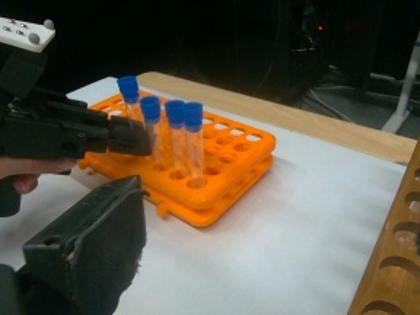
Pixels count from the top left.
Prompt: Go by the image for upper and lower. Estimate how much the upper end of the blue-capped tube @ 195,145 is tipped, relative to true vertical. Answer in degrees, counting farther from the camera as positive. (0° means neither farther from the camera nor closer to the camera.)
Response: -2

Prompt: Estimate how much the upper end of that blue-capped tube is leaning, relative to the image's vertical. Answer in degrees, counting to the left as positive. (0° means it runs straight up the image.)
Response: 4

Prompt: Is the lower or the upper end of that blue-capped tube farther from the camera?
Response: the lower end

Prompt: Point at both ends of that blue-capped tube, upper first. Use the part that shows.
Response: 192,102 and 197,187

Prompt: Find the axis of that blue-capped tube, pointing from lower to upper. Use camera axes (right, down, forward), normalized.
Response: (-0.02, -0.80, -0.60)

